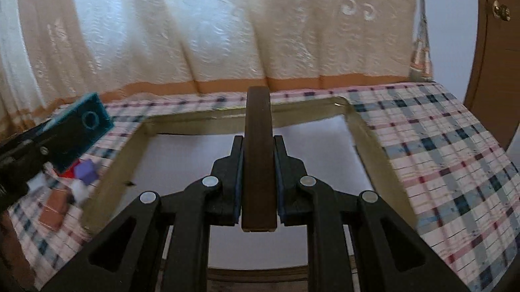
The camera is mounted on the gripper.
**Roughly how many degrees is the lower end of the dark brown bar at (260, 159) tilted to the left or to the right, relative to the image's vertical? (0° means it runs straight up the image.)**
right by 1 degree

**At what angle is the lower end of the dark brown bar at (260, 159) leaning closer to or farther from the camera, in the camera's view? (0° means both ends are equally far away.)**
closer by 38 degrees

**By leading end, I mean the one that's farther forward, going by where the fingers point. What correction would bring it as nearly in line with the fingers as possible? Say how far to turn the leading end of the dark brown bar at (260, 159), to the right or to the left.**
0 degrees

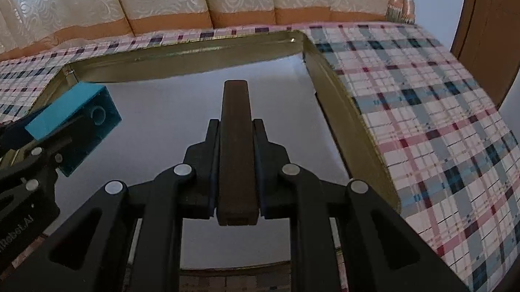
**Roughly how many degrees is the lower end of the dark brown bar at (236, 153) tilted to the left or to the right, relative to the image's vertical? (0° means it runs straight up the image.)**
right by 1 degree

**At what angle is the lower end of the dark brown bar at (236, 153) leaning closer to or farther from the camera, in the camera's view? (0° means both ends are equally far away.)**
closer by 45 degrees

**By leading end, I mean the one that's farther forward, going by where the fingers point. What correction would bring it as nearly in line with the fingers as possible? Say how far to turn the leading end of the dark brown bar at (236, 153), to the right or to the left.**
0 degrees

